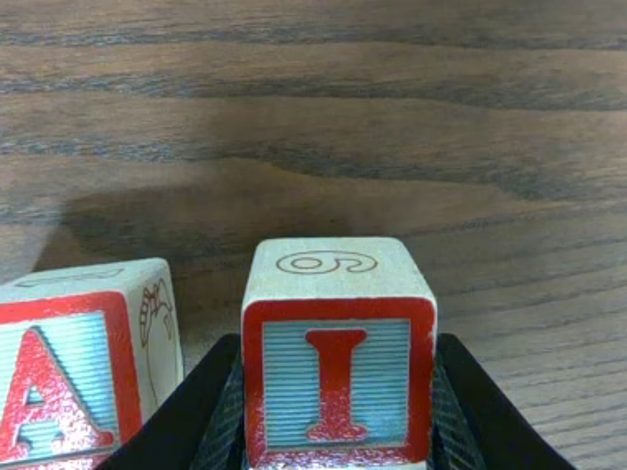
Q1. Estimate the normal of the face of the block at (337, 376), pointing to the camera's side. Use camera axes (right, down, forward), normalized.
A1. [0.02, 0.23, -0.97]

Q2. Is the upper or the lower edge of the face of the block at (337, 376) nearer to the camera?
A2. The upper edge.

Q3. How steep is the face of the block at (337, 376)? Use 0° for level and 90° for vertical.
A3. 6°.

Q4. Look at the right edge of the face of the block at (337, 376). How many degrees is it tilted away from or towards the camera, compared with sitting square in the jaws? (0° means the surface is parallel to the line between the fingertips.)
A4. Away from the camera by 3°.

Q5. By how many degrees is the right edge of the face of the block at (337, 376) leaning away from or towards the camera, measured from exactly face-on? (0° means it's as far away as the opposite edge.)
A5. Away from the camera by 4°.

